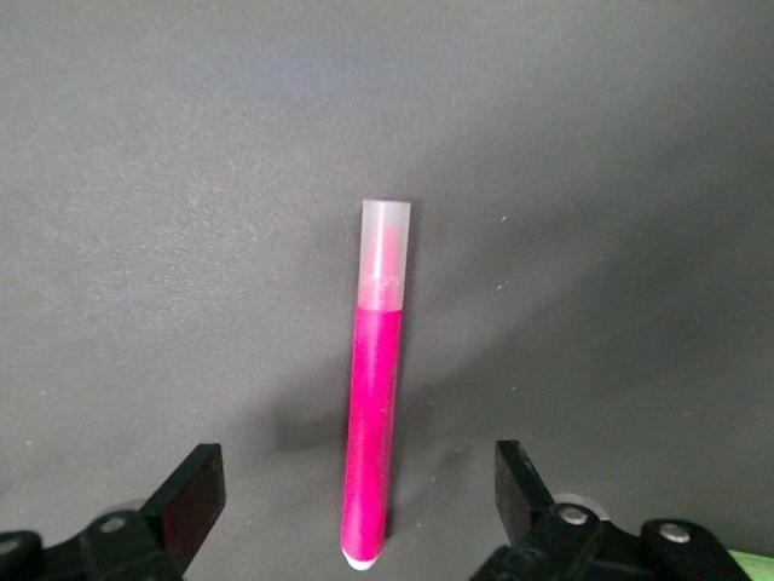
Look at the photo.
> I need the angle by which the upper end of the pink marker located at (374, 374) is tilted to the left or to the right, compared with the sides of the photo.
to the right by 4°
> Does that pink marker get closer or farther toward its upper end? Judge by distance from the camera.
closer
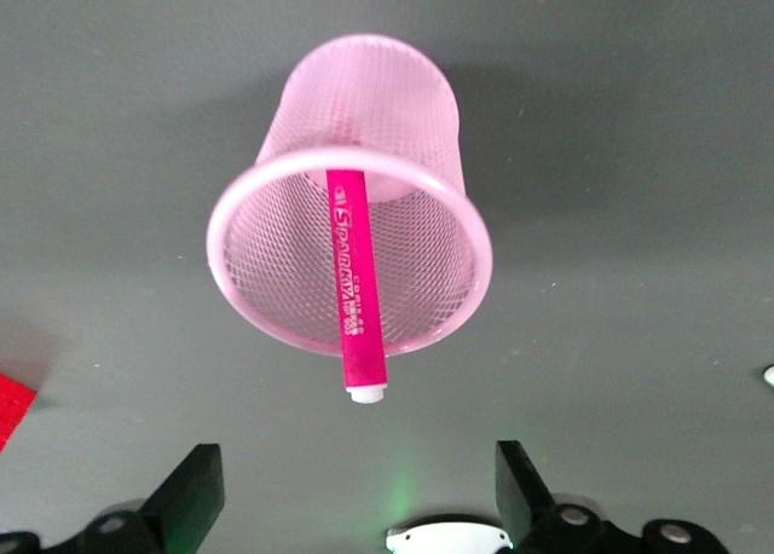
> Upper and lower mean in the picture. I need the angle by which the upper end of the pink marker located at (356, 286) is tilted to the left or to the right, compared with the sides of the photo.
to the left by 5°
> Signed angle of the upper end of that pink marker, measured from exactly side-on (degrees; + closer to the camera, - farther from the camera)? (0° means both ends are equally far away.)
-4
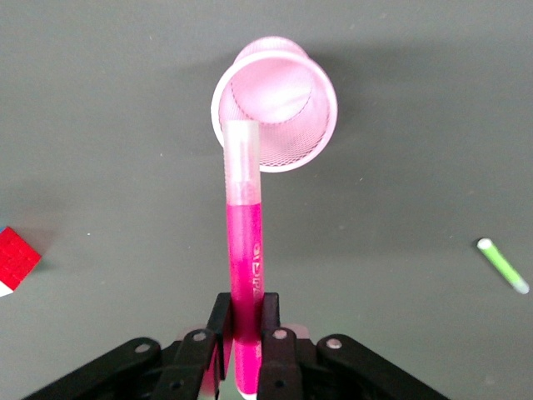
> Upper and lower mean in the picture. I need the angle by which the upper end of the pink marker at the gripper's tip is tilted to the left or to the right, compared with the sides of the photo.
to the left by 2°
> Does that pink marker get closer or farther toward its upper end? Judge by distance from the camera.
closer
